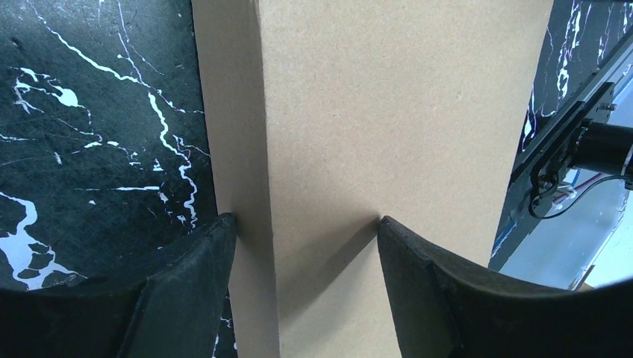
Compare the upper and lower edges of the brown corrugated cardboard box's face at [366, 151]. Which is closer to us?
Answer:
upper
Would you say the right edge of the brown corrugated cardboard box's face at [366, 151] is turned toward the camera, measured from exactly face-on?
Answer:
no
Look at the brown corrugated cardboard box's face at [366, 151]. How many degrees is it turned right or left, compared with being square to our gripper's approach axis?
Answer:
right by 37°
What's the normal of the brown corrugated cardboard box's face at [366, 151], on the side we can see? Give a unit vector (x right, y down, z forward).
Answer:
(0.57, 0.30, -0.77)
